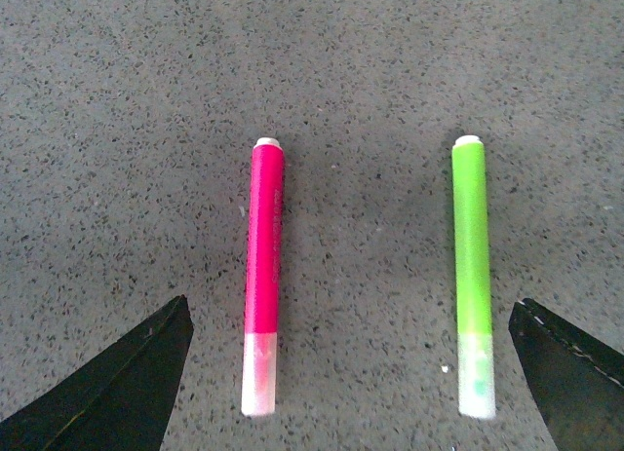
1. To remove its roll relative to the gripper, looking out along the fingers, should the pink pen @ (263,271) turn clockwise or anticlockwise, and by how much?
0 degrees
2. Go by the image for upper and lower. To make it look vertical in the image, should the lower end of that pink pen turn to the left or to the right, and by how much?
turn it to the right by 3 degrees
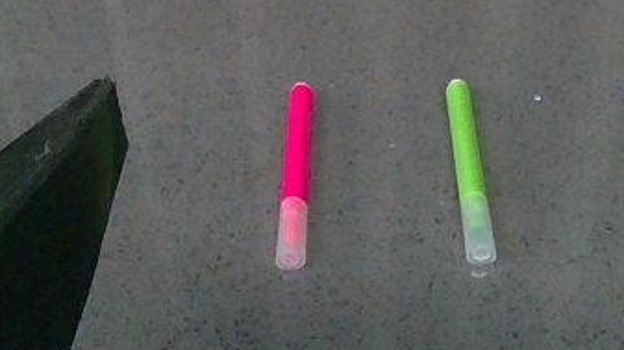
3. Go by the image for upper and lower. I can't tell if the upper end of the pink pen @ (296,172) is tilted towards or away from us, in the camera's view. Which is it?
away from us
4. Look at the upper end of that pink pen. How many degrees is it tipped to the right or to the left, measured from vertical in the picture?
to the right by 4 degrees
